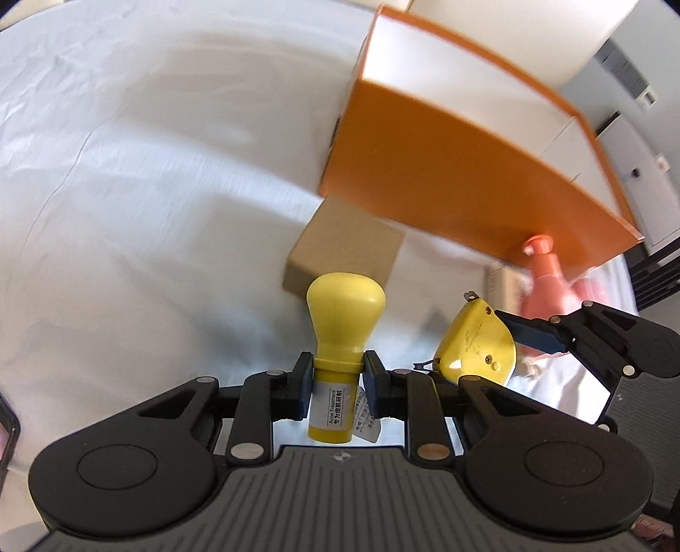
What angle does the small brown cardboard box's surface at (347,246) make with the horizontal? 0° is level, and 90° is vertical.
3 degrees
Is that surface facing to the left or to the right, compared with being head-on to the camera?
right
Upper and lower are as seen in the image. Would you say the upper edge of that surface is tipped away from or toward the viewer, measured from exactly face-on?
away
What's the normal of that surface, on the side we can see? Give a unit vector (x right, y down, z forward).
[0.24, -0.39, -0.89]
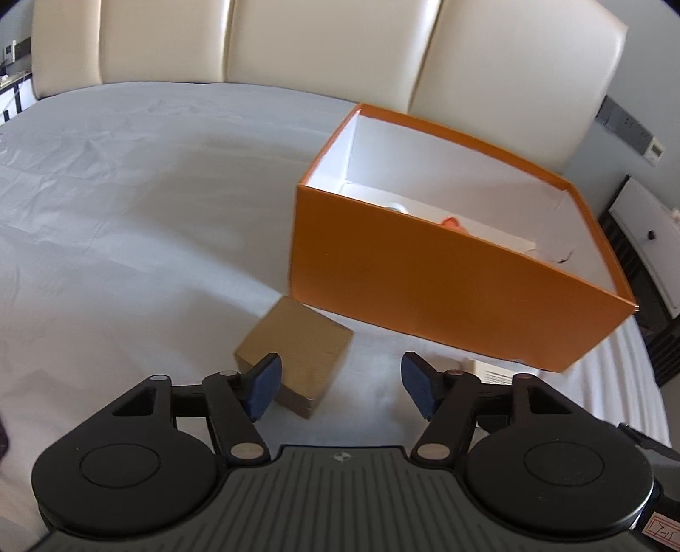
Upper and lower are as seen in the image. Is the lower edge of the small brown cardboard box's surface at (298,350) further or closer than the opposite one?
closer
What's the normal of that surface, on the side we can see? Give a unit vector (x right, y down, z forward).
[0.14, -0.64, -0.75]
